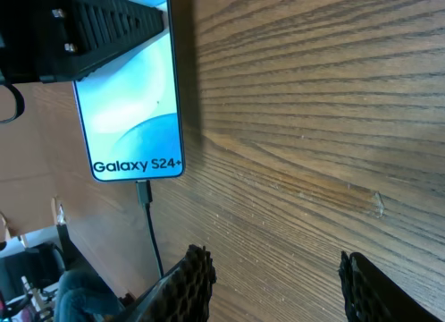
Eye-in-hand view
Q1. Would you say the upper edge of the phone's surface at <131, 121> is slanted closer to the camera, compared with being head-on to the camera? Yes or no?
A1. Yes.

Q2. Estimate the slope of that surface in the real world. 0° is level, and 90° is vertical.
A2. 51 degrees.

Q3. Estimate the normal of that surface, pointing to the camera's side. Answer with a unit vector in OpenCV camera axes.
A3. [0.00, 0.30, -0.96]

